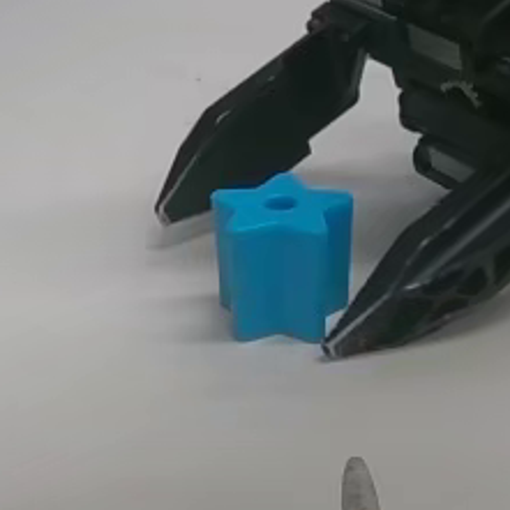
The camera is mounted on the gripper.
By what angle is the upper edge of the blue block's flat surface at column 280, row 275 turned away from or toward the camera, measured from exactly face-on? 23 degrees toward
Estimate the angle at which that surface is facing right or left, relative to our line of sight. 4 degrees left
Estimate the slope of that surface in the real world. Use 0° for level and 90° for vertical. 84 degrees
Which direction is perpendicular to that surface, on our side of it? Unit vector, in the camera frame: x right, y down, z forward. [-0.09, 0.37, -0.93]
